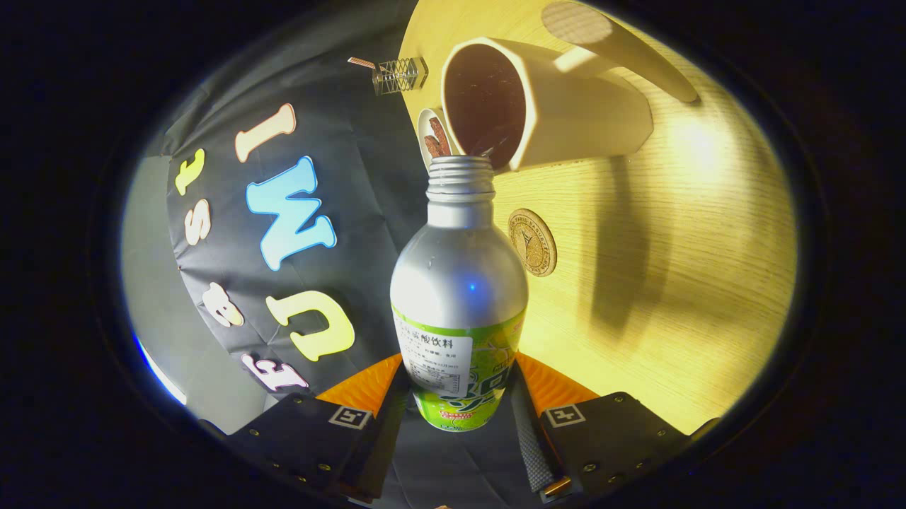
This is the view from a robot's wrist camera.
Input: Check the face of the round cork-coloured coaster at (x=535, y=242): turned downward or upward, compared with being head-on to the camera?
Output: Down
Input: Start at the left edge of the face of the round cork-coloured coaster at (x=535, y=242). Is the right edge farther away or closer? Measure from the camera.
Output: Closer
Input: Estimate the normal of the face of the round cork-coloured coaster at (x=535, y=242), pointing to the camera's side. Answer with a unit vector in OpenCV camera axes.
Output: [-0.91, 0.34, -0.25]
